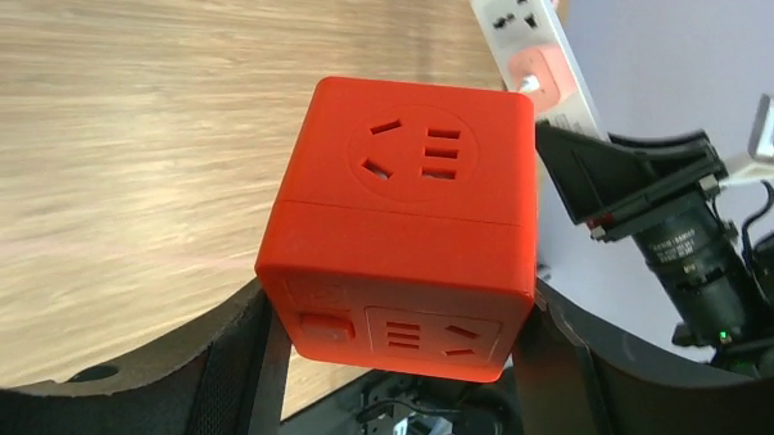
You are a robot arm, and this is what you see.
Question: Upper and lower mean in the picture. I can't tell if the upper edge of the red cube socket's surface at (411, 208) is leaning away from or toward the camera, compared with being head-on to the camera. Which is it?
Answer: away

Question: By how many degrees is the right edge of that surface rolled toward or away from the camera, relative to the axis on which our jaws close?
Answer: 1° toward

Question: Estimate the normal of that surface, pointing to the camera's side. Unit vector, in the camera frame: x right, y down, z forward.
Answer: [-0.04, -0.57, -0.82]

